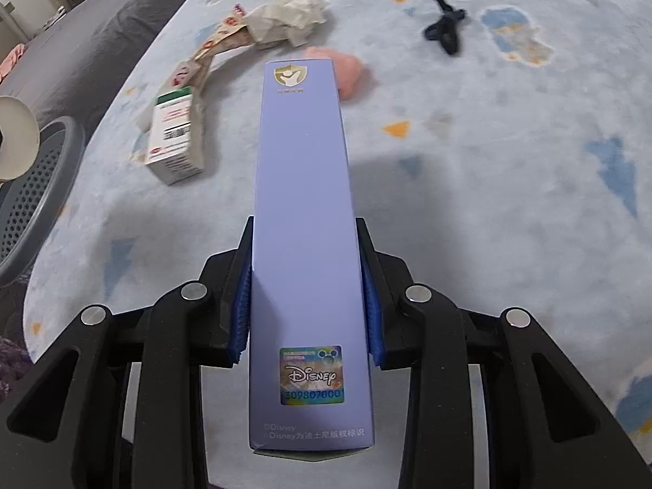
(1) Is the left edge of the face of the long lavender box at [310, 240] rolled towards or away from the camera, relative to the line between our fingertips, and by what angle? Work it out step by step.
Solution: Normal (right, down, forward): x=0.00, y=-0.37, z=-0.93
Line between the fingertips: x=1.00, y=-0.01, z=0.06
Result: away by 3 deg
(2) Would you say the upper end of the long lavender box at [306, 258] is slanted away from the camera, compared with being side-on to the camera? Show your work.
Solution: Ends: upper [297, 59]; lower [316, 453]
Axis, lower to upper (right, down, forward): x=-0.07, y=-0.93, z=0.37
Result: yes
